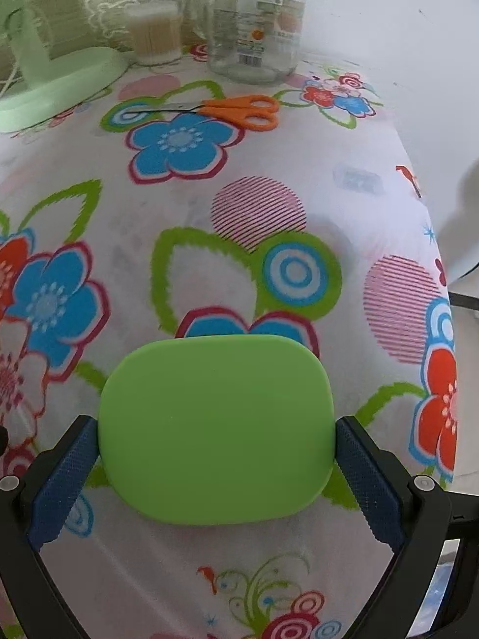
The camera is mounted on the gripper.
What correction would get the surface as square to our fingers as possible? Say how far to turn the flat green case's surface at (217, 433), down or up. turn it down by 28 degrees
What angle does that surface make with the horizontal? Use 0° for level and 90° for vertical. 3 degrees
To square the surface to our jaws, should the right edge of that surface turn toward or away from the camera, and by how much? turn it away from the camera by 1 degree
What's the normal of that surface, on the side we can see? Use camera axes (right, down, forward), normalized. [0.06, -0.28, -0.96]
